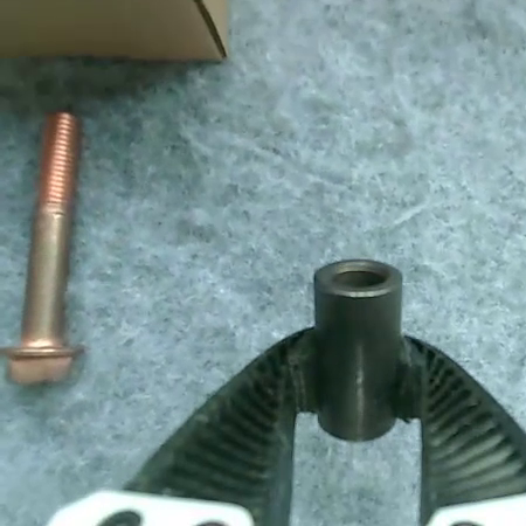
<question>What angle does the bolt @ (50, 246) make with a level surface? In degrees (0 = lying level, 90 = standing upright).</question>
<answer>4°</answer>
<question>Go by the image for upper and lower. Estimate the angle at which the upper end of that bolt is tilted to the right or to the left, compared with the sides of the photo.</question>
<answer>6° right</answer>
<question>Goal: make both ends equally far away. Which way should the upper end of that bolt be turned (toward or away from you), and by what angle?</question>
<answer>turn it 6° toward me</answer>
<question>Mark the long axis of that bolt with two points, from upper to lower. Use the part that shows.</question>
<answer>(65, 113) and (35, 383)</answer>
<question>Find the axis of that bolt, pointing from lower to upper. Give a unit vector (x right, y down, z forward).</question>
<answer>(0.05, -0.99, 0.10)</answer>
